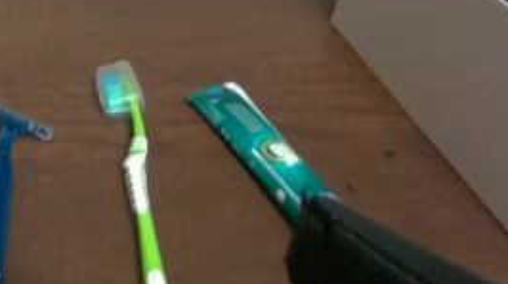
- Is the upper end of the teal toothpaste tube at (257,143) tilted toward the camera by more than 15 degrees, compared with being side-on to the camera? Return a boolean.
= False
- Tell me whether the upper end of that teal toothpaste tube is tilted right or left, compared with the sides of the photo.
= Left
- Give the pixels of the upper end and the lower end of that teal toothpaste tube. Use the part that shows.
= (207,81) and (311,211)
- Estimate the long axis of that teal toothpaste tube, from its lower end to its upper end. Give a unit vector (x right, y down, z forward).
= [-0.46, -0.63, 0.63]
